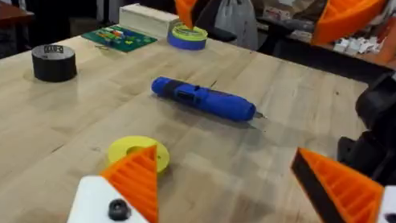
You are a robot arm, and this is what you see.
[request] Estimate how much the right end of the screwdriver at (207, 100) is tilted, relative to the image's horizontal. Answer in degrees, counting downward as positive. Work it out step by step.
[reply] Ends: right (264, 117); left (152, 83)
Result: 17
